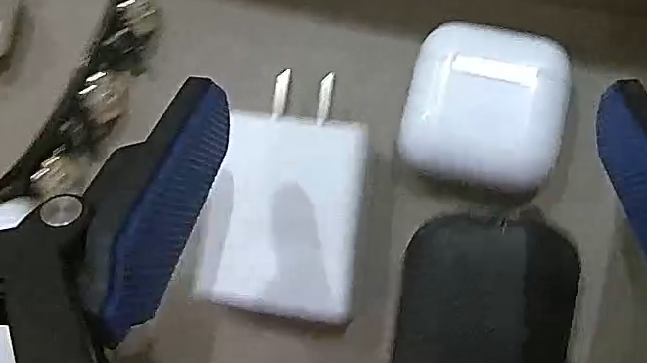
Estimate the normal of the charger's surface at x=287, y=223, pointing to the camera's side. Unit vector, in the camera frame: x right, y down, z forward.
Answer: x=-0.20, y=-0.14, z=-0.97
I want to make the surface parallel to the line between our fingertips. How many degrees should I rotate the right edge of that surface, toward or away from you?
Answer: turn it away from me by 4 deg
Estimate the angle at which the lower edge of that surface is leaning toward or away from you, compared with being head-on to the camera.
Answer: toward me by 4 deg
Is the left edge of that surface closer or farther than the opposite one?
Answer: farther
